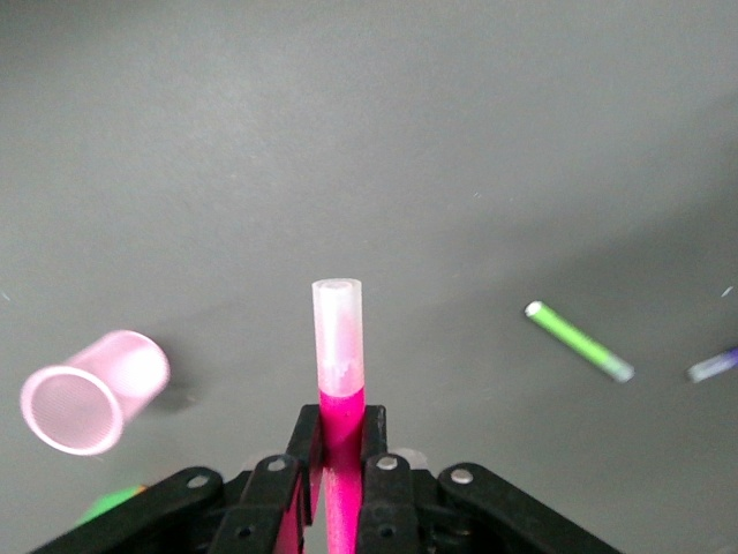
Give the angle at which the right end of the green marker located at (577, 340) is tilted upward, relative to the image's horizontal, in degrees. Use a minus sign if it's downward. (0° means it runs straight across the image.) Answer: -35
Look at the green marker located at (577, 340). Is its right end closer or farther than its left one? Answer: Farther.
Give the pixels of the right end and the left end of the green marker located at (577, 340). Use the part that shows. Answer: (631, 378) and (528, 305)
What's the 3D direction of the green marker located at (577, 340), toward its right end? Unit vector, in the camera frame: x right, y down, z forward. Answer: [0.83, 0.55, 0.11]
